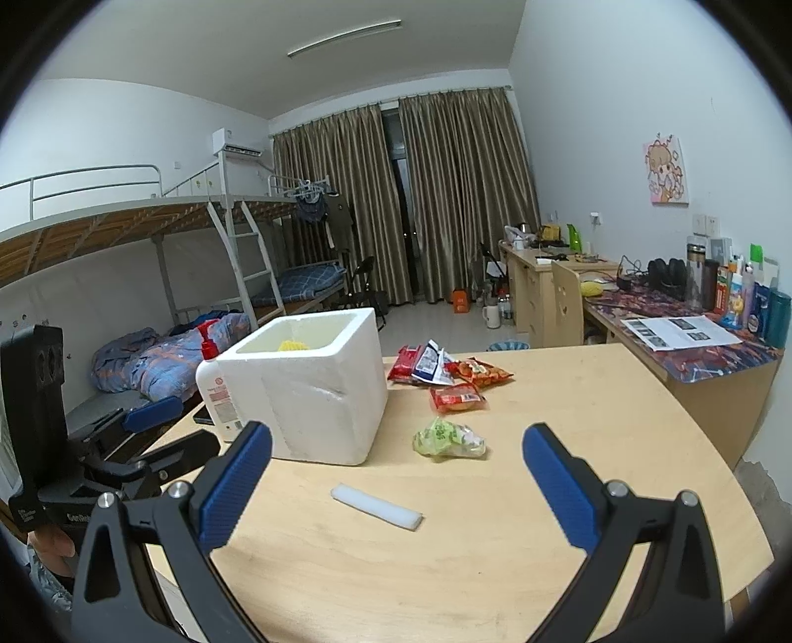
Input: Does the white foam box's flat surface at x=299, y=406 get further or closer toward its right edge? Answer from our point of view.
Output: closer
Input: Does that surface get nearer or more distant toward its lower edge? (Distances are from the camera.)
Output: more distant
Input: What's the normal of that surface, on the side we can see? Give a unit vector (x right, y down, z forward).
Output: (-0.15, 0.31, -0.94)
